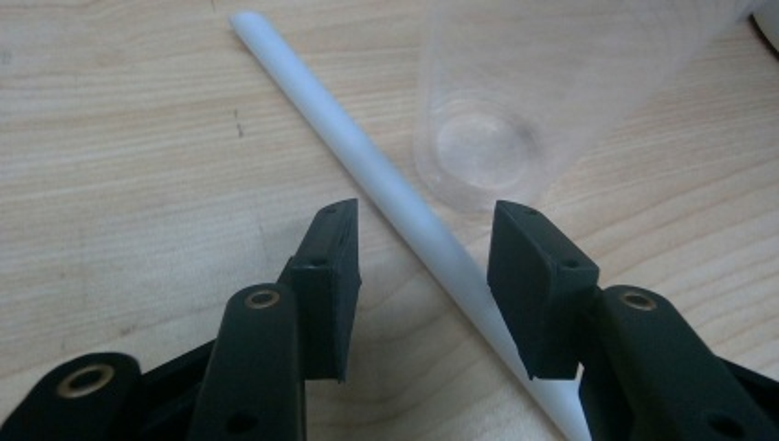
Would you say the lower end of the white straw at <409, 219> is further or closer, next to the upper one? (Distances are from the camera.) Closer
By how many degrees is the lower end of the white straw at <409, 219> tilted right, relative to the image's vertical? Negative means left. 39
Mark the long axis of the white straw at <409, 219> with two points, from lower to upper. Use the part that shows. <586, 440> and <241, 9>
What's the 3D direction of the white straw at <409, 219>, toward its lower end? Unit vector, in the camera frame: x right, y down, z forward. (0.60, 0.76, -0.26)
